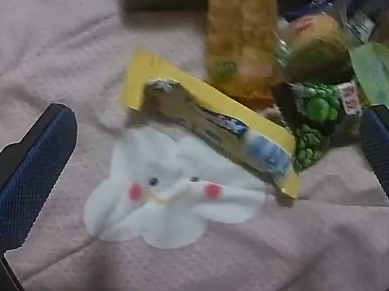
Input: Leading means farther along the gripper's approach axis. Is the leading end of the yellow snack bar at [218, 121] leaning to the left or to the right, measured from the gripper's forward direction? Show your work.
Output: Ends: left [128, 63]; right [311, 173]
Axis, right to left (right, down, forward): (-0.85, -0.53, -0.03)
Fingers: (0.06, -0.62, 0.79)
Result: Left
